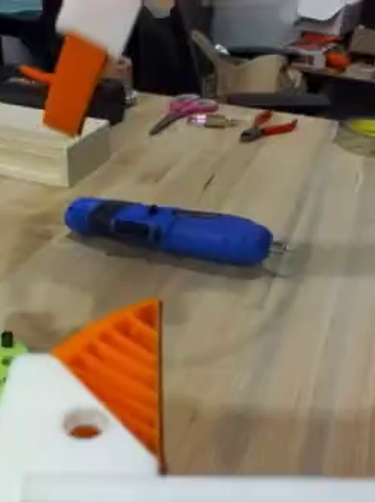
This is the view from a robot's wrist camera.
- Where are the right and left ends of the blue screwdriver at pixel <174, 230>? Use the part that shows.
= <284, 250> and <66, 211>
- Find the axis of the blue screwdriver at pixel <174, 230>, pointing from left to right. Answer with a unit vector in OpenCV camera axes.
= x=0.95, y=0.18, z=-0.26
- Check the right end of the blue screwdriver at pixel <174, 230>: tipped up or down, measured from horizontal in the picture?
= Down.
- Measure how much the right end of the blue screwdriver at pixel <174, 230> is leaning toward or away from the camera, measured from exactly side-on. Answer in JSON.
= {"direction": "toward", "degrees": 17}
